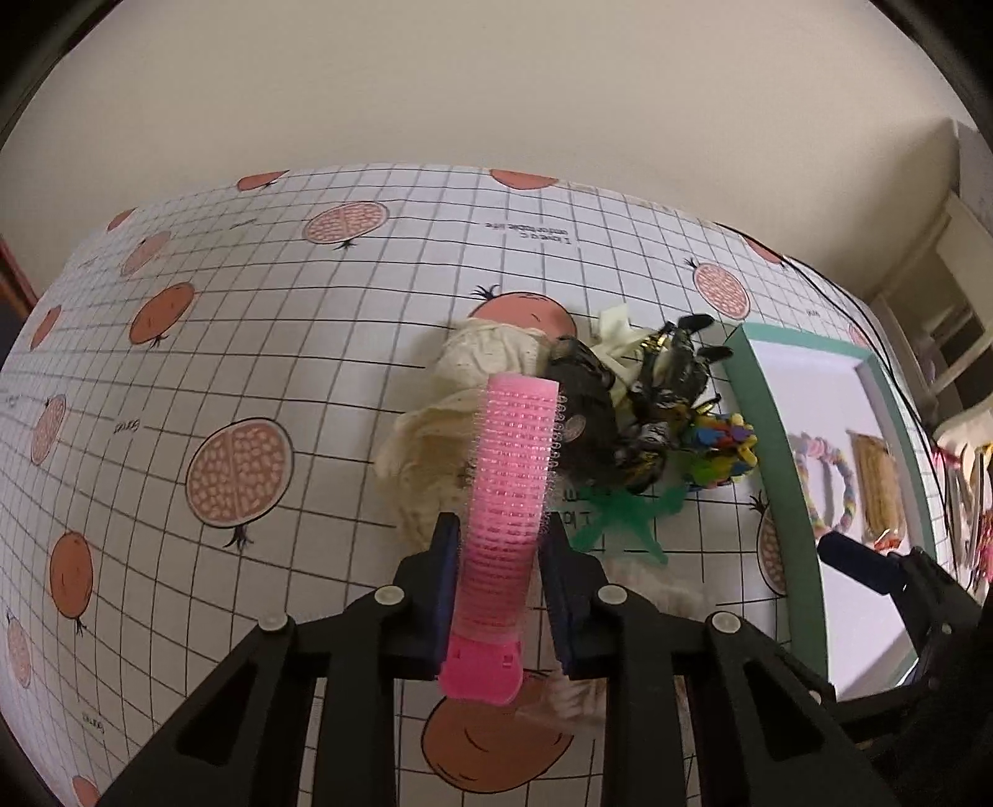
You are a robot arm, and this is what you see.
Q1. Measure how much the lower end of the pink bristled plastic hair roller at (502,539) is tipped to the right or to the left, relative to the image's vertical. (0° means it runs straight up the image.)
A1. 8° left

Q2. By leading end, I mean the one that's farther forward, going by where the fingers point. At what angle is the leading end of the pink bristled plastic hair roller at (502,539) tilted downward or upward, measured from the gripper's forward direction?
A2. 74° up

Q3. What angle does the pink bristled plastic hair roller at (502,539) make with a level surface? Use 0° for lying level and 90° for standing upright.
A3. 26°

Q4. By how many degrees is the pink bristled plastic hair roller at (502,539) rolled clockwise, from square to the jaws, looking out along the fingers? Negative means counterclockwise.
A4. 8

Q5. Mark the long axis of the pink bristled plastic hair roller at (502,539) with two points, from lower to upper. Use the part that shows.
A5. (476,702) and (524,374)

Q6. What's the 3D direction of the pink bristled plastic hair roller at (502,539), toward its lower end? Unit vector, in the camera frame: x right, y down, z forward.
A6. x=-0.13, y=0.99, z=-0.07

